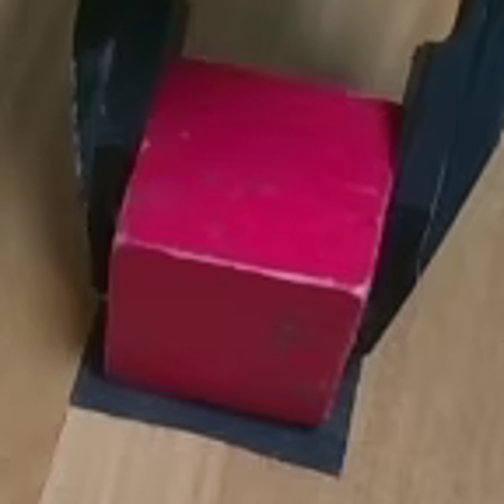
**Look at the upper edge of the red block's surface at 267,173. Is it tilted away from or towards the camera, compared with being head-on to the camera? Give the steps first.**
Normal (right, down, forward): [0.14, -0.60, -0.79]
Result: away from the camera

